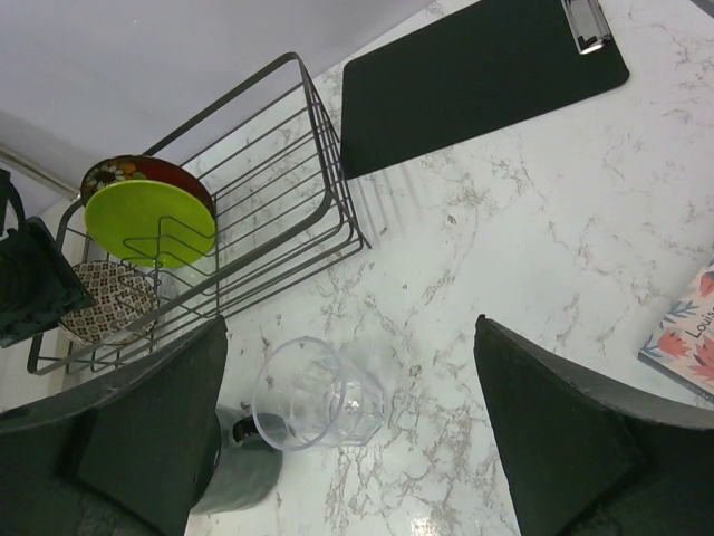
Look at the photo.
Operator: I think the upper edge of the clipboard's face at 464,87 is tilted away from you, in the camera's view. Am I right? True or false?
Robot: true
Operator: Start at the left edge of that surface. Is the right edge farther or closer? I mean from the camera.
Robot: closer
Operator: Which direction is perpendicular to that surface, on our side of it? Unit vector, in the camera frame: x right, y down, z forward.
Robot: x=-0.47, y=-0.41, z=-0.78
